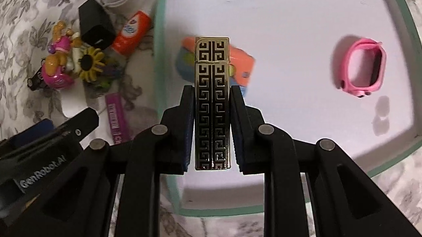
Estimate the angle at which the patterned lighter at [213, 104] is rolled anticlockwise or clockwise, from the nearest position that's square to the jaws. anticlockwise by 2 degrees
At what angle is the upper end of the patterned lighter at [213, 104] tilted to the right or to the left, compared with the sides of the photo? left by 2 degrees
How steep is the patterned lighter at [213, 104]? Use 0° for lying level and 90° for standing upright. 6 degrees
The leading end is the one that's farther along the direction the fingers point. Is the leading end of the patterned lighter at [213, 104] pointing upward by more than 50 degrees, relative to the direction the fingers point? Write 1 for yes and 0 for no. 1
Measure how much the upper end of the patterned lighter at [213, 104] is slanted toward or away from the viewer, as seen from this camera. toward by 4 degrees
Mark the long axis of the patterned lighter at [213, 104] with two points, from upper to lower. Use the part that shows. [211, 36] and [215, 170]
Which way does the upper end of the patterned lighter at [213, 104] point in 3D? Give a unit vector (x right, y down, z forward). (-0.03, -0.99, -0.13)
